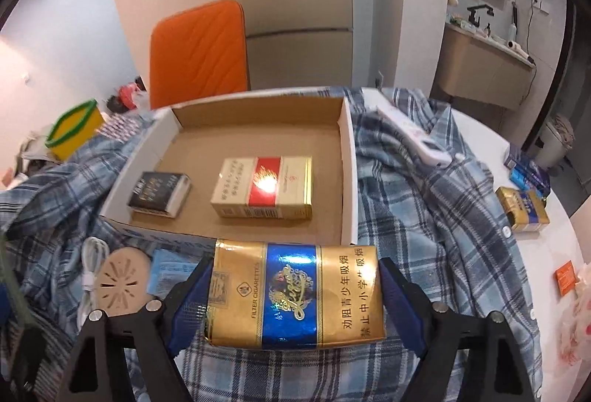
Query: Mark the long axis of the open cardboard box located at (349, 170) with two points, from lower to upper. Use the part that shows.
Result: (351, 244) and (342, 97)
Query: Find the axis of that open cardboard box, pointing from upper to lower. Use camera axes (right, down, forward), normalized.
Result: x=-0.11, y=0.81, z=-0.57
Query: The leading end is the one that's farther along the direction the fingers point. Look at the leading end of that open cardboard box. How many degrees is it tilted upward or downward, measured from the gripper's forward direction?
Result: up by 39°
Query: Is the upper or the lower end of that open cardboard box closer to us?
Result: lower
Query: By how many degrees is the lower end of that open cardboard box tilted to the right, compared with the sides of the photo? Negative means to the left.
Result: 3
